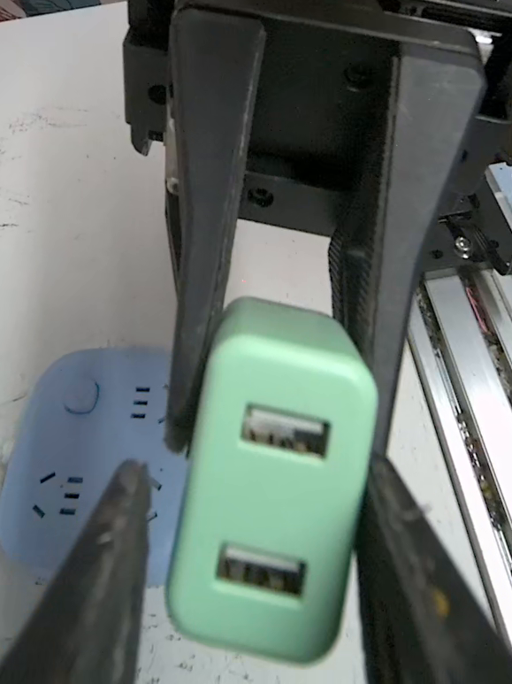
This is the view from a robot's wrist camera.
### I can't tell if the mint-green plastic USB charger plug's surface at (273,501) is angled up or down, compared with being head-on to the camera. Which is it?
Down.

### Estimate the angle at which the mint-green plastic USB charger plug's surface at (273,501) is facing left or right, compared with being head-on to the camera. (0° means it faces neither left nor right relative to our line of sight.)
Right by 3°.

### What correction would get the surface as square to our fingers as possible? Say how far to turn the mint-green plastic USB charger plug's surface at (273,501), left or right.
0°.

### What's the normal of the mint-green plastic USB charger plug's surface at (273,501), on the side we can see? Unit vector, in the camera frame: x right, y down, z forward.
[0.02, 0.24, -0.97]

